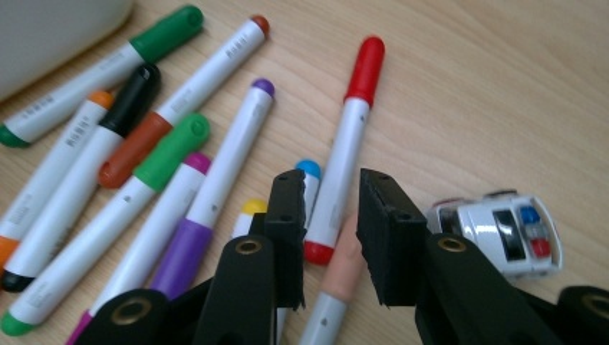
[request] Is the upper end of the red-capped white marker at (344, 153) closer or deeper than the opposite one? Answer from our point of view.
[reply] deeper
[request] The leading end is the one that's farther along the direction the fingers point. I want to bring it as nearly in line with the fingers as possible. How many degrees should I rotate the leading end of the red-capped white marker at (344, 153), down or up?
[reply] turn it down by 56 degrees
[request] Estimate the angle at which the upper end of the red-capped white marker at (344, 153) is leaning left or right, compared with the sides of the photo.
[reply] right by 15 degrees
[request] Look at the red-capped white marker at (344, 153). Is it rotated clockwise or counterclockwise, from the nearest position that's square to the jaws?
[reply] clockwise
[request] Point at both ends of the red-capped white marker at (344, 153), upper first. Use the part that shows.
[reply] (375, 36) and (314, 263)
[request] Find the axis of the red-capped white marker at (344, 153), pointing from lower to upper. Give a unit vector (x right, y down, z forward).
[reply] (0.28, -0.92, 0.27)
